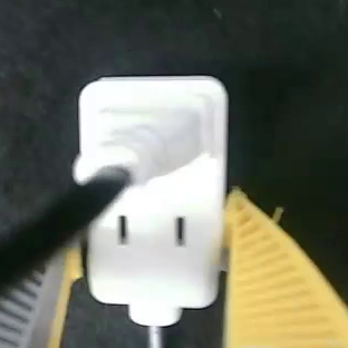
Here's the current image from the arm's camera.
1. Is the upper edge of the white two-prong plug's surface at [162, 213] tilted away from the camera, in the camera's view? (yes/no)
no
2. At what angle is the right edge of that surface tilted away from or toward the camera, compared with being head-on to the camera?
toward by 3°
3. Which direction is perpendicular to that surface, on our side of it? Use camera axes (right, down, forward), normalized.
[-0.02, 0.23, -0.97]
